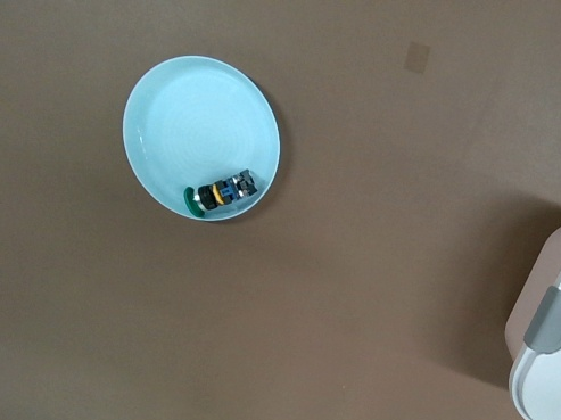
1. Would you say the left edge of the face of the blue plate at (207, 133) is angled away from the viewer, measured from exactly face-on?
Yes.
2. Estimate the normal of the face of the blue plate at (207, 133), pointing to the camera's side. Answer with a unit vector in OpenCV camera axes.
x=-0.22, y=0.16, z=-0.96
